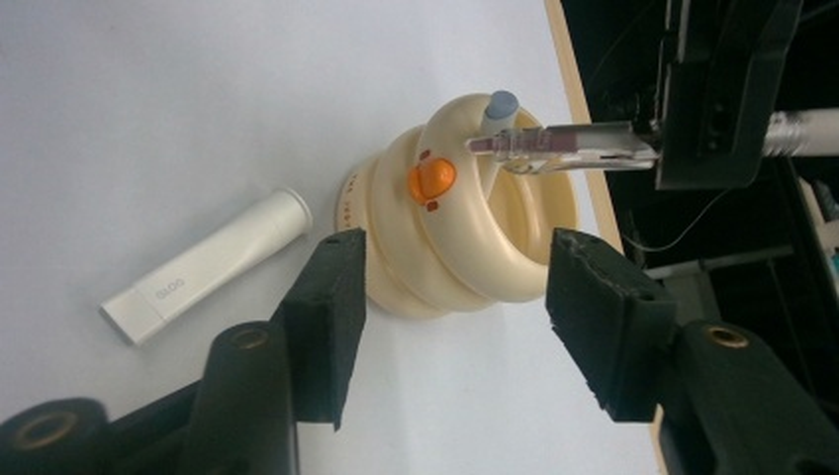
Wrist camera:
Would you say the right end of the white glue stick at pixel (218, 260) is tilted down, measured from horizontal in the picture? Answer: no
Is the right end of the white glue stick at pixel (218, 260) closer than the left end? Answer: no
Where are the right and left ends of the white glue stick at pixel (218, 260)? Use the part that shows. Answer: (305, 204) and (114, 326)
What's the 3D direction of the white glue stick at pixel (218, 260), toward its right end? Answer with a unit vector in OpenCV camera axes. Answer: x=0.55, y=-0.51, z=0.66
